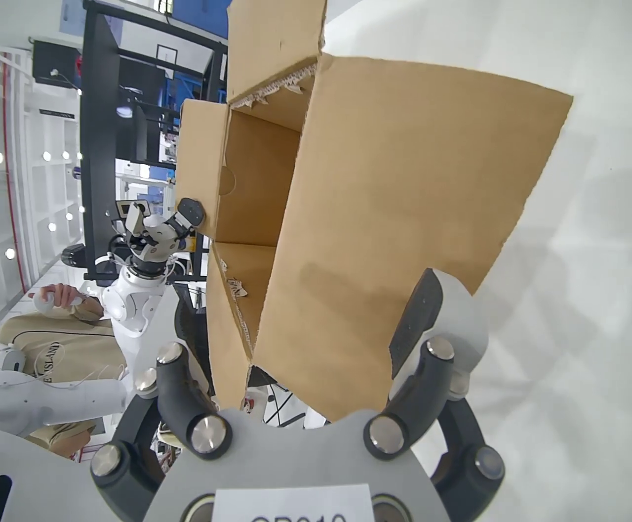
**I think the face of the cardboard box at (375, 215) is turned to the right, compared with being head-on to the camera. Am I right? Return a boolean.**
False

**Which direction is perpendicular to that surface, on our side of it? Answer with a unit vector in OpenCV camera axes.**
[-0.44, 0.22, -0.87]

